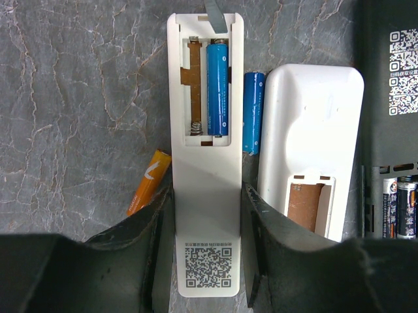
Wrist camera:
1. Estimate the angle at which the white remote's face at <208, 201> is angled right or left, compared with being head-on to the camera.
0 deg.
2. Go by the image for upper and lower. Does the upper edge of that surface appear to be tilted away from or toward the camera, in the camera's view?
Toward.
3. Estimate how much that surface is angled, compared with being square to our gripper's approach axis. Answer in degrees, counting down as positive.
-38
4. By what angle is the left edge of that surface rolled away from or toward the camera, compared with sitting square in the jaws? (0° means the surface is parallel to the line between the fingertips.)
1 deg toward.
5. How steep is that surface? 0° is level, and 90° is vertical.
1 deg.
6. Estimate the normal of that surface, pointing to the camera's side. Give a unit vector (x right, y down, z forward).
x=0.00, y=0.21, z=-0.98
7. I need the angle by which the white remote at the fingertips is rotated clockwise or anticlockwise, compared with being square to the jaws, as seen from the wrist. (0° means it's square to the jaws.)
2 deg anticlockwise.
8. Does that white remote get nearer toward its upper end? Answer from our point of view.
Yes.
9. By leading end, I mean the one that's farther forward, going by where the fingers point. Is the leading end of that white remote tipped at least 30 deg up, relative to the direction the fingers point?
Yes.
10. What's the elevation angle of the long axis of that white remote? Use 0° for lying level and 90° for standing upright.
1 deg.
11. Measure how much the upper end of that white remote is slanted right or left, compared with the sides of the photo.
2 deg left.
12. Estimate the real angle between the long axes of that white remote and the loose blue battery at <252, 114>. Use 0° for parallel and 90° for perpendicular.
4 deg.
